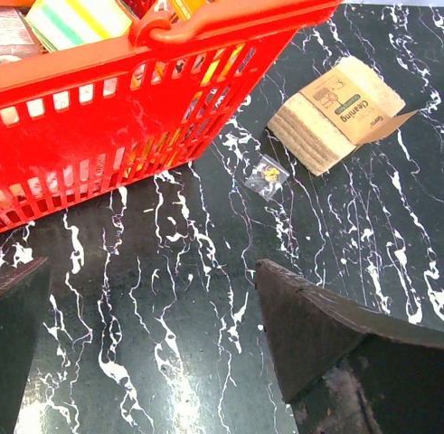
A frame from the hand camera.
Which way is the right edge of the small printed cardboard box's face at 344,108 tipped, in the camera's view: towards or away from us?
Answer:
away
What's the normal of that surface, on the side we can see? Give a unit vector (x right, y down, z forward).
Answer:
[0.30, -0.35, -0.89]
